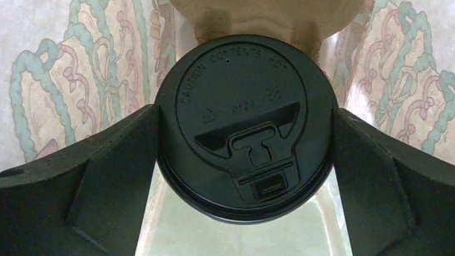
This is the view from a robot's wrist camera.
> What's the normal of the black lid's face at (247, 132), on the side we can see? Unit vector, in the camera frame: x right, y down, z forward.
(-0.04, -0.12, -0.99)
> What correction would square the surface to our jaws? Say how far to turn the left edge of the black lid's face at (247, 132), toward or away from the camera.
turn it away from the camera by 1 deg
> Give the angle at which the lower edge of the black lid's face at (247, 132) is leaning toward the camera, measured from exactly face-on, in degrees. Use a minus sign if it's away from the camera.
6
